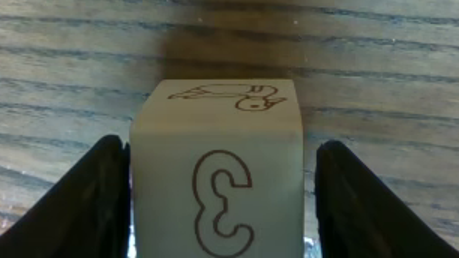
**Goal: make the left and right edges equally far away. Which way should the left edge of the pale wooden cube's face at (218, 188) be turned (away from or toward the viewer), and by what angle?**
turn it 5° toward the viewer

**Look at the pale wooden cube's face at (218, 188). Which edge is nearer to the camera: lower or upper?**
the upper edge

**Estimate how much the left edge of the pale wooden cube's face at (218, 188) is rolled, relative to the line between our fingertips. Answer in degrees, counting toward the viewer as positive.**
-2

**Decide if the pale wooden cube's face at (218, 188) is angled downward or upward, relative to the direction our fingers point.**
upward

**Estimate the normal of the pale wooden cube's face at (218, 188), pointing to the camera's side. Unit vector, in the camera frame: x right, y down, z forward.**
(-0.05, 0.27, -0.96)

